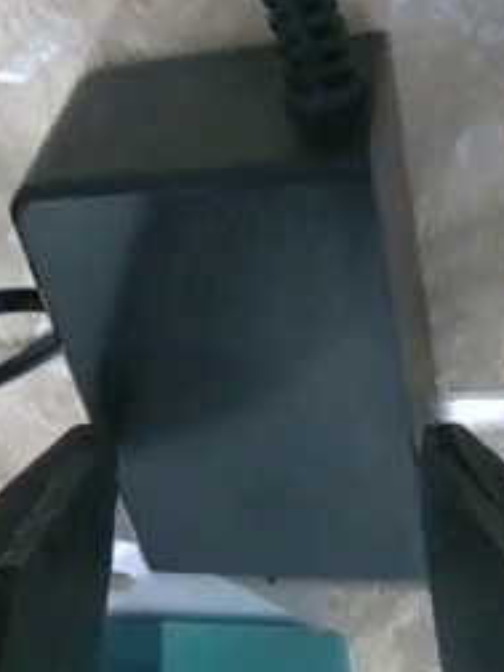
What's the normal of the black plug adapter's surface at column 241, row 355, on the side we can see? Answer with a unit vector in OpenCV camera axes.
x=-0.17, y=0.62, z=-0.77
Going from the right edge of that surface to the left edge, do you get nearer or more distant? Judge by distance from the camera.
More distant.
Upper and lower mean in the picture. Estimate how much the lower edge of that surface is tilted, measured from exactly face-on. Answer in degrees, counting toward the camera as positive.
-40
